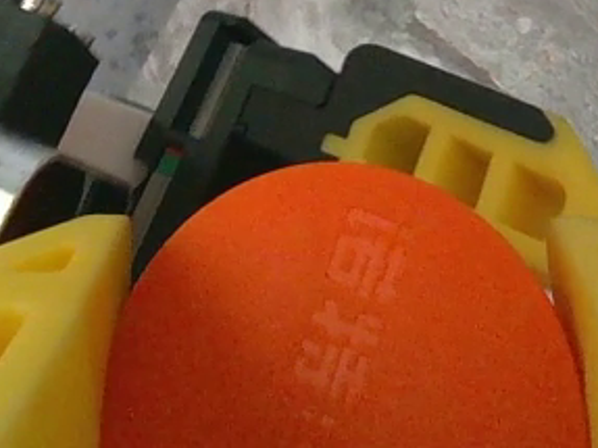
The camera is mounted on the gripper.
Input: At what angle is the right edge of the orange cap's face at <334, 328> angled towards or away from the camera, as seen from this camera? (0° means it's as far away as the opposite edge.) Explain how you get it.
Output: Normal (right, down, forward): x=-0.13, y=-0.18, z=-0.98
Result: Towards the camera by 5 degrees
